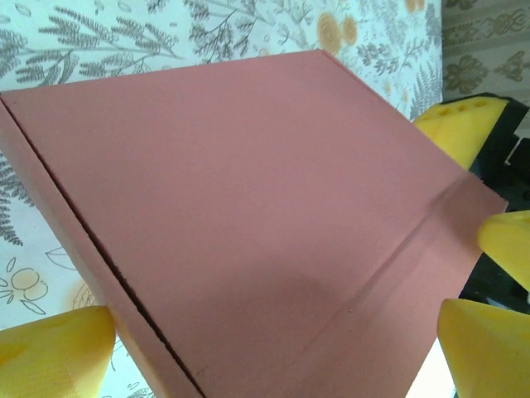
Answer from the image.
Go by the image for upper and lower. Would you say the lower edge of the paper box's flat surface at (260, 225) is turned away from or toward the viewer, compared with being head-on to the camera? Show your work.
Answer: Normal (right, down, forward): x=0.35, y=-0.60, z=-0.72
Result: Toward
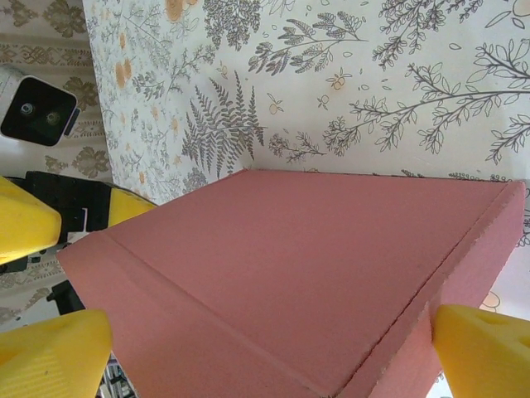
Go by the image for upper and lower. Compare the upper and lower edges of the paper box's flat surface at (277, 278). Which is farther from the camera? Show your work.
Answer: Normal (right, down, forward): x=-0.20, y=-0.92, z=-0.33
Result: Upper
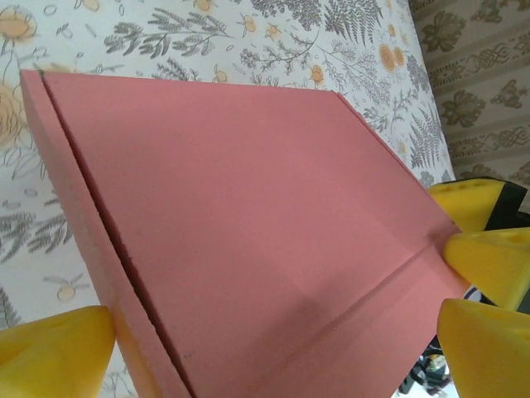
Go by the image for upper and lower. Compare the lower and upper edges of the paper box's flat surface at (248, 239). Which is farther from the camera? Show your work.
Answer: Normal (right, down, forward): x=0.48, y=-0.58, z=-0.66
Result: Upper
